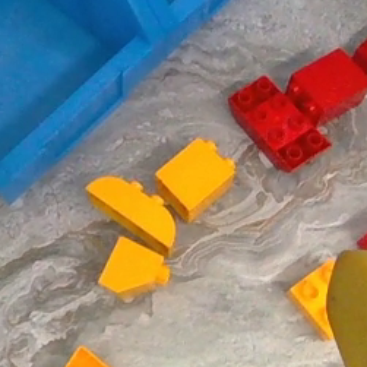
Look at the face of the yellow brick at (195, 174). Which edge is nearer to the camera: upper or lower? the lower edge
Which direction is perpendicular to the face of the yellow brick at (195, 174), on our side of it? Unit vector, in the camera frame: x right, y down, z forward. [0.03, -0.30, -0.95]
